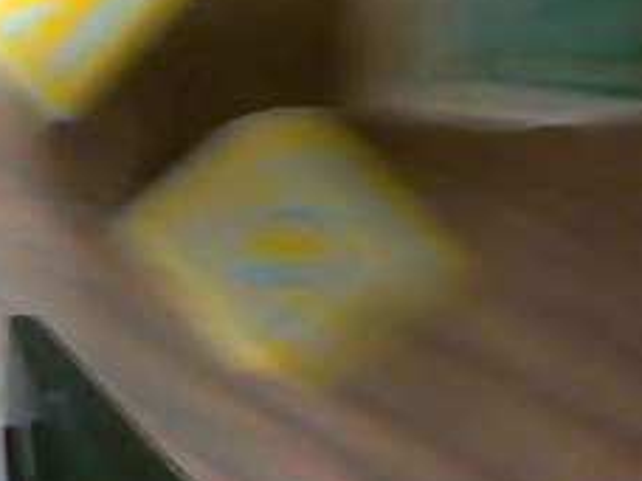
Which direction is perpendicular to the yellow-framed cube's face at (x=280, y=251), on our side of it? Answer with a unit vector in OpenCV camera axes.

x=0.27, y=0.05, z=-0.96

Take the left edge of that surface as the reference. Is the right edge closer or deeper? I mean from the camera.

Deeper

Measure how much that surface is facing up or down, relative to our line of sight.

Down by 4 deg

